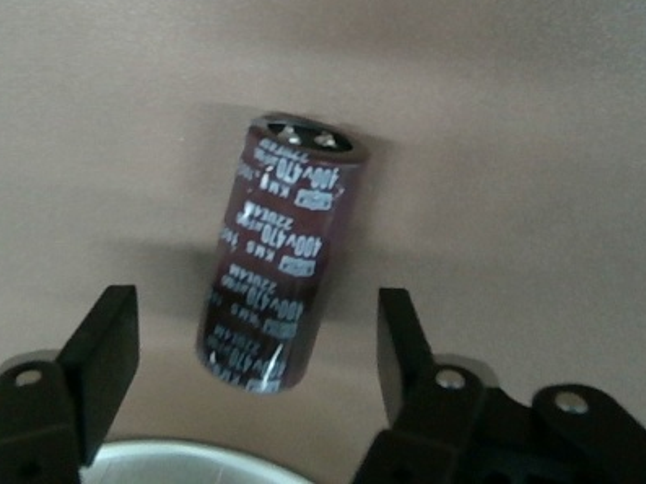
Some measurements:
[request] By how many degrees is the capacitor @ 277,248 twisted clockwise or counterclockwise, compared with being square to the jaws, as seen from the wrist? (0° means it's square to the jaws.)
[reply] CW by 13°
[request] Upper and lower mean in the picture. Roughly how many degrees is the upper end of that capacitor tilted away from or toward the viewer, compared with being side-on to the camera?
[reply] Toward by 25°
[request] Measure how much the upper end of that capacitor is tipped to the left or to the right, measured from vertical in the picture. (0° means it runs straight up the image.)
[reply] Right by 13°
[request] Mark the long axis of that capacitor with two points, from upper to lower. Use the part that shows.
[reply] 306,119 and 245,389
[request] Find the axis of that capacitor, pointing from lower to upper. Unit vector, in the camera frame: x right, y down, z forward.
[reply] (0.23, -0.90, -0.38)
